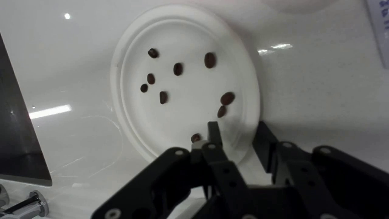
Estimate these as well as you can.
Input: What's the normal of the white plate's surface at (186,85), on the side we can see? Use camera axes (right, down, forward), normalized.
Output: (-0.49, 0.27, -0.83)
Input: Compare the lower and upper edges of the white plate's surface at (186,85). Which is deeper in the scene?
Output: the lower edge
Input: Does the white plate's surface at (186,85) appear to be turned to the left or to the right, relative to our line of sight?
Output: to the left
